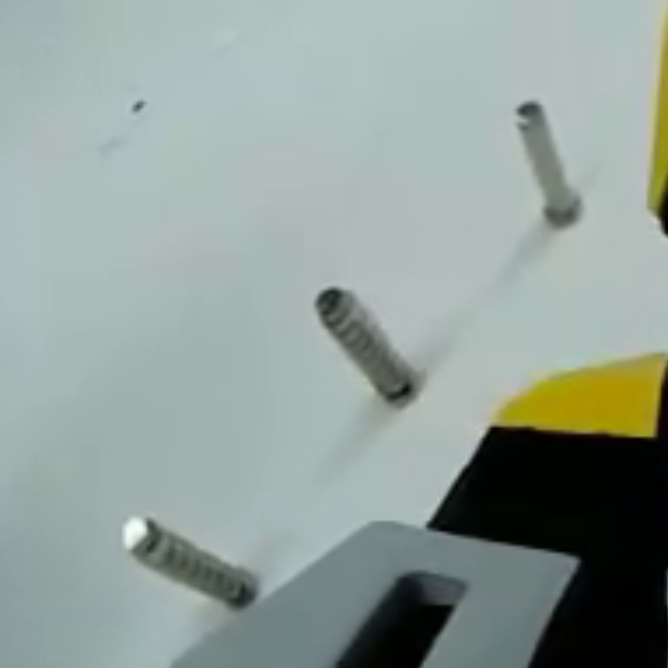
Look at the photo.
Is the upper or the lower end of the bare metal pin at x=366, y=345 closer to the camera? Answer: the upper end
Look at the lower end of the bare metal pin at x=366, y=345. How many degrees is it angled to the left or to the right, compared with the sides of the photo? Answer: 39 degrees to the right
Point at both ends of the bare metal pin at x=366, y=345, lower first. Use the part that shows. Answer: x=410, y=398 and x=324, y=291
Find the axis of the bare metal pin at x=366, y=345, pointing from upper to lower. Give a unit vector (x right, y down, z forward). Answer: x=0.45, y=0.54, z=0.72
